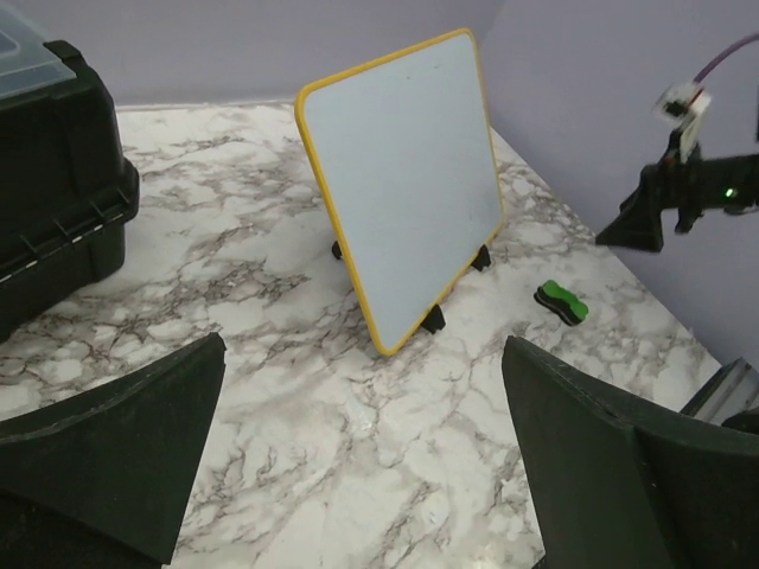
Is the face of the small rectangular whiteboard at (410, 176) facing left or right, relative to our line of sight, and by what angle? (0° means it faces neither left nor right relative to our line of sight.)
57° right
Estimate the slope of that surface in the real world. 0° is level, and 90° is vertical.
48°
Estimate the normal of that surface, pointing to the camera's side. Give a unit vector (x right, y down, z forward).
[0.80, 0.07, -0.60]
